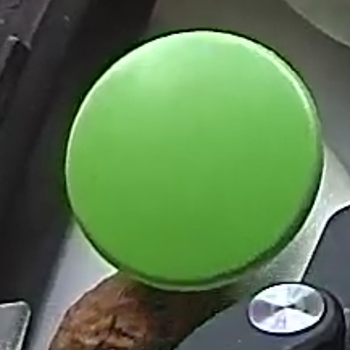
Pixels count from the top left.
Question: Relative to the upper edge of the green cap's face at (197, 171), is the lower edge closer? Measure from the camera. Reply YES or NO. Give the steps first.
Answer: Normal (right, down, forward): x=-0.29, y=-0.31, z=-0.91
Result: YES

